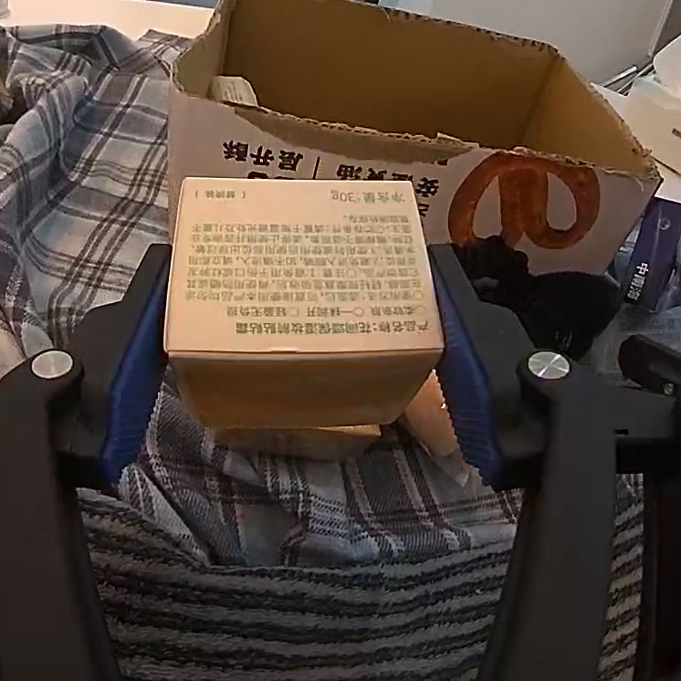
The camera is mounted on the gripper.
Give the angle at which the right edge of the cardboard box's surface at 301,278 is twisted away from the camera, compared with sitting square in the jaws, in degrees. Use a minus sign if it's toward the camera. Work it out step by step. Normal (right, down, forward): (0.10, -0.41, -0.91)
Line between the fingertips: (1.00, -0.01, 0.09)
Result: 2
